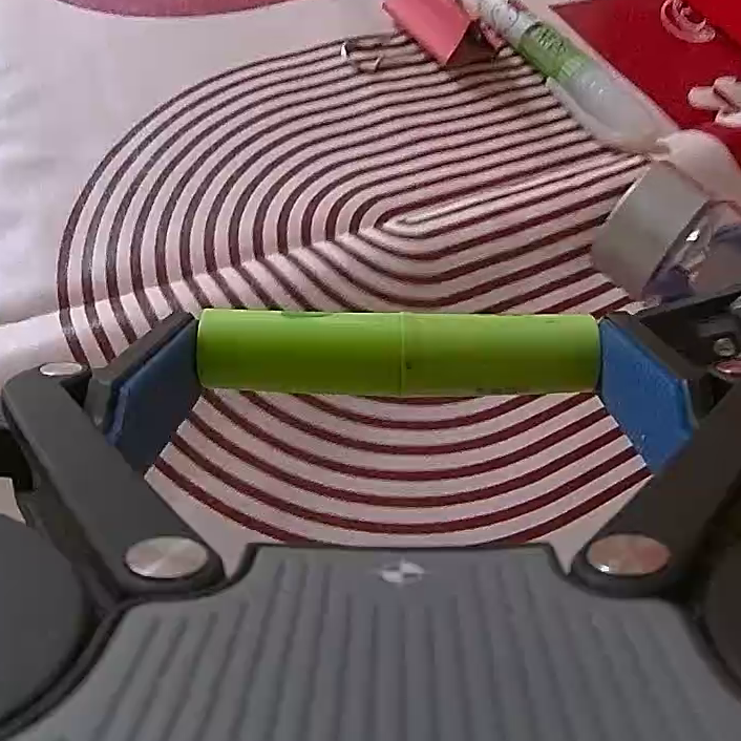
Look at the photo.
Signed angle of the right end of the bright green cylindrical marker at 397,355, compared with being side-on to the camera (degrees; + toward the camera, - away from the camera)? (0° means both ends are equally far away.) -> -2
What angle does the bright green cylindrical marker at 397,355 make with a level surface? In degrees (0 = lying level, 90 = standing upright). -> 5 deg.
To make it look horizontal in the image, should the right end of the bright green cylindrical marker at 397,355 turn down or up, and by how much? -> 0 deg.
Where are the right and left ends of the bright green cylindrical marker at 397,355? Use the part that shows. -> 598,351 and 196,350
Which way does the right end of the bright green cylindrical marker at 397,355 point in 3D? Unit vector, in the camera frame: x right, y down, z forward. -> [1.00, 0.01, 0.00]
